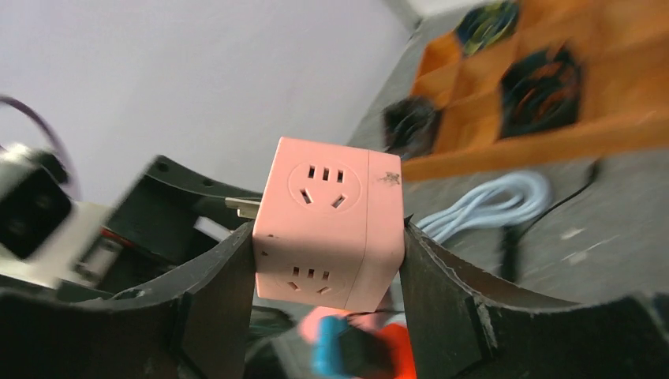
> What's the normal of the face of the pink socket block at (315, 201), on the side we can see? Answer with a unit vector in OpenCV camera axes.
[0.13, -0.63, -0.76]
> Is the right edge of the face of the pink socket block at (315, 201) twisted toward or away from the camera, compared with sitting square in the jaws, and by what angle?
Away from the camera by 8°.
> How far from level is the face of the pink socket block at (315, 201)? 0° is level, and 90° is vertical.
55°.
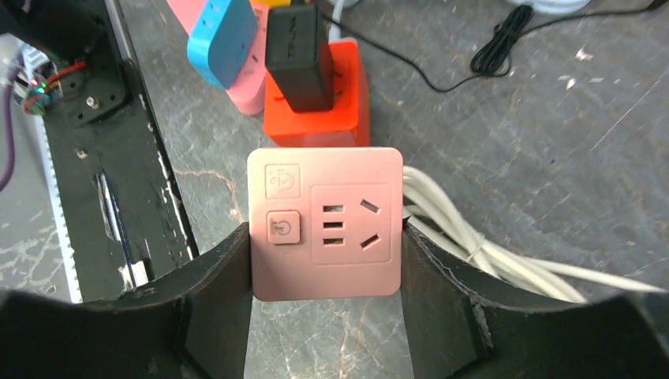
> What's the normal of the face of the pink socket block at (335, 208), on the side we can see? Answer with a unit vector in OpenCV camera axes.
[0.11, 0.09, -0.99]
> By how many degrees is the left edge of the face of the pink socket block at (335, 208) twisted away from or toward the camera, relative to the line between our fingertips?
Toward the camera by 6°.
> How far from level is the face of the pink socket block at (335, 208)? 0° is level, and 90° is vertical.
25°.
